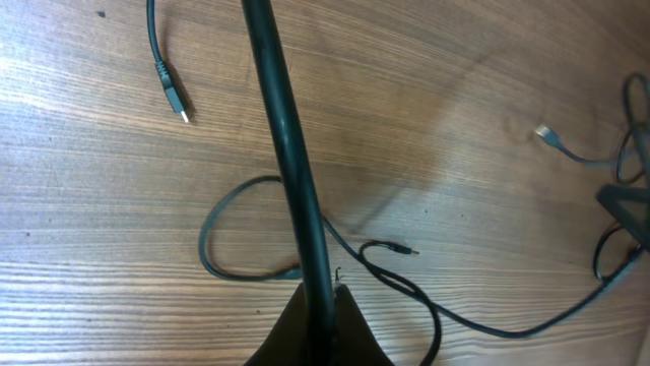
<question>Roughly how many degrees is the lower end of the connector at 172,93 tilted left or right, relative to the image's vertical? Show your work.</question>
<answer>Ends: lower 187,122; upper 157,62
Result: right by 26°</answer>
